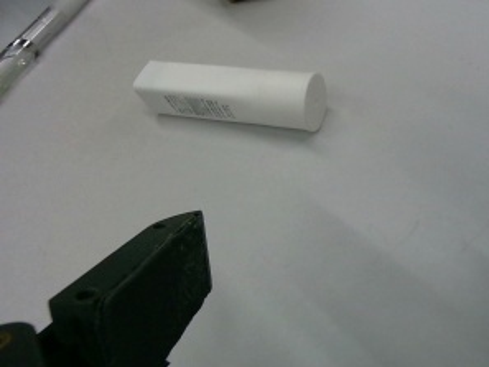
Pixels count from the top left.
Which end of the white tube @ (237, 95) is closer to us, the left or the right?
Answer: right
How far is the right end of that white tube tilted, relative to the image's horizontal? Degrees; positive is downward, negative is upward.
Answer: 6
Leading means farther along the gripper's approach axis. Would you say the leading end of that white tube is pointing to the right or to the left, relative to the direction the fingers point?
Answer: left
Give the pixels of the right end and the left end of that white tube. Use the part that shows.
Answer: (327, 103) and (134, 85)
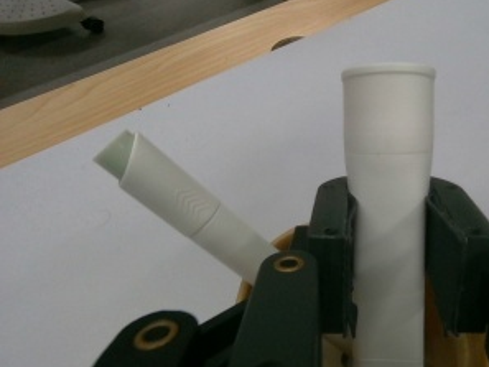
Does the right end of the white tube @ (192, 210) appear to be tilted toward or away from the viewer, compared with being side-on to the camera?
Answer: away
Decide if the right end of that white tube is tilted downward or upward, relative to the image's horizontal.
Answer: down
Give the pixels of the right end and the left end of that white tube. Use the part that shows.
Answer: (263, 269) and (111, 143)
